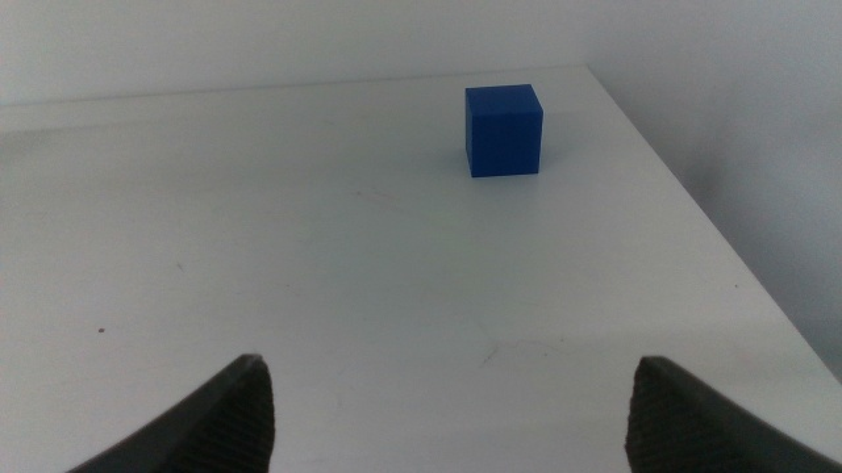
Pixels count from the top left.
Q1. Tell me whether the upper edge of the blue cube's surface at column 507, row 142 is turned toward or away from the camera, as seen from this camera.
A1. toward

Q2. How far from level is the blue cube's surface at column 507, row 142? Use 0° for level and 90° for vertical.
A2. 89 degrees

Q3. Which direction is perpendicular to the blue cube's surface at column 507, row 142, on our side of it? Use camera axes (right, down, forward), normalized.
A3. x=0.06, y=0.59, z=-0.81

